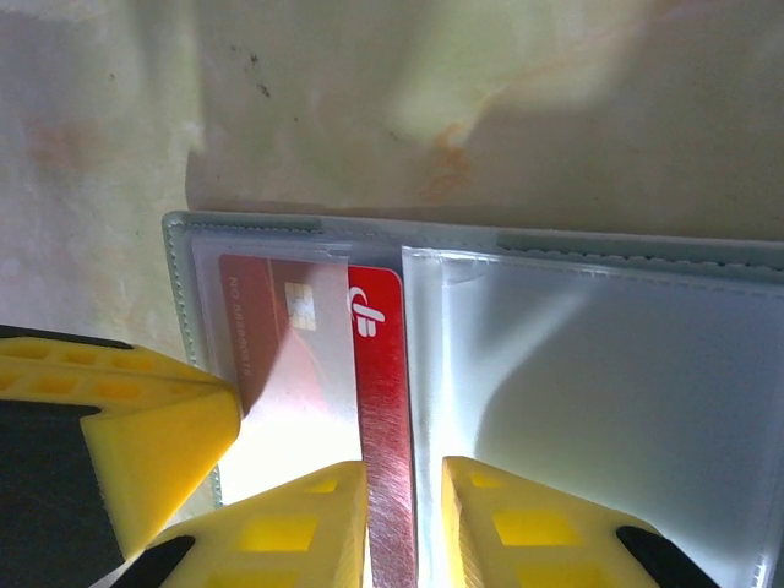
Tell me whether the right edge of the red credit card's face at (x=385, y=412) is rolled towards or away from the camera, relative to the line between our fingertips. towards the camera
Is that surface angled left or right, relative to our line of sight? left
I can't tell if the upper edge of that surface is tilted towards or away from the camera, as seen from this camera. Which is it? towards the camera
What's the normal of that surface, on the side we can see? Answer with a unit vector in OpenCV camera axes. [-0.55, 0.30, -0.78]
